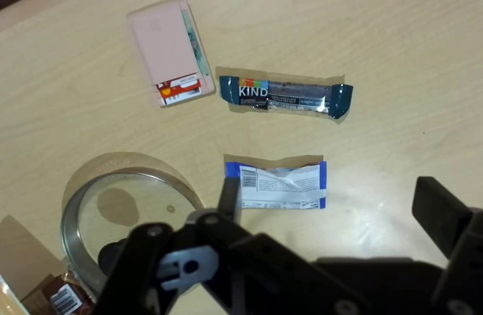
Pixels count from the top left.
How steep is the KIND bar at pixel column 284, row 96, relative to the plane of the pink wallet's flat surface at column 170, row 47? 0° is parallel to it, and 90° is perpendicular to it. 4°
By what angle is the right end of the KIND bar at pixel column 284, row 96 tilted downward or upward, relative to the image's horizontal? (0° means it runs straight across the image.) downward by 6°
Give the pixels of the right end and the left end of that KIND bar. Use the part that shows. column 350, row 102 and column 218, row 89
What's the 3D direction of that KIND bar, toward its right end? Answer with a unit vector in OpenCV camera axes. x=0.99, y=0.09, z=-0.06
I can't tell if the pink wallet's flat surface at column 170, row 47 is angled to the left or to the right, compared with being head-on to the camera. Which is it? to the left
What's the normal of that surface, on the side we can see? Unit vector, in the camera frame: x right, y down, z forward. x=-0.15, y=0.24, z=-0.96
